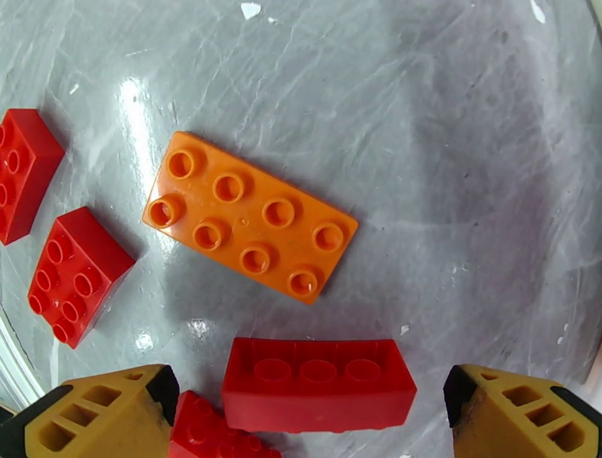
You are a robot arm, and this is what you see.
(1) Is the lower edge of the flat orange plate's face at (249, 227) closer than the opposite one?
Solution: nope
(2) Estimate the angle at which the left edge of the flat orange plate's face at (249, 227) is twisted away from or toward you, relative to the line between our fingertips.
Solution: toward me by 4 deg
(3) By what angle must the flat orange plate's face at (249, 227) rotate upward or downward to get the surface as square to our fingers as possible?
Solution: turn it downward by 14 deg
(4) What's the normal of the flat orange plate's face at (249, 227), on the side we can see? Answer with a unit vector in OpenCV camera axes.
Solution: x=0.04, y=0.22, z=-0.97
